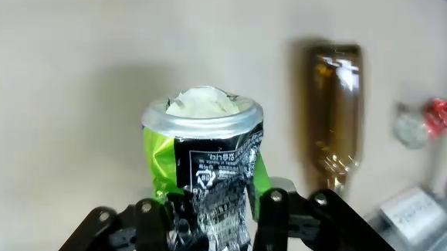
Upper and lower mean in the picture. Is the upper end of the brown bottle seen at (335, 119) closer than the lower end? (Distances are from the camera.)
Yes.
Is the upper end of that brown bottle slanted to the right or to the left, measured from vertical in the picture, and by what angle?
Left by 1°.
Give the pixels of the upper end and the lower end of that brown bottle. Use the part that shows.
(331, 44) and (333, 194)
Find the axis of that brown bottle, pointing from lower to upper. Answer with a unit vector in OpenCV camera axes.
[-0.16, -0.91, -0.39]
